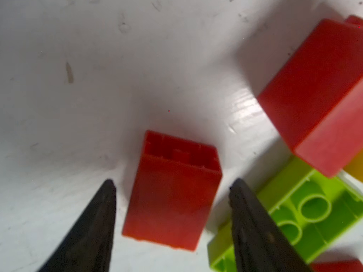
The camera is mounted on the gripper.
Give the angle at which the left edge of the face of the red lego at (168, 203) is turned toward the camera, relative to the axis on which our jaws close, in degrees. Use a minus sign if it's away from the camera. -1
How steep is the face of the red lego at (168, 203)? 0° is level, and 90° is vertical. 1°.
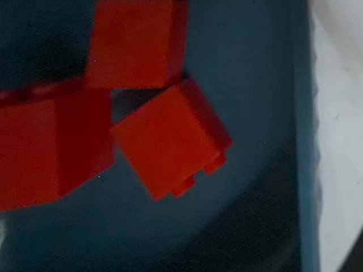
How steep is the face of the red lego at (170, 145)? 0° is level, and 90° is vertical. 3°.
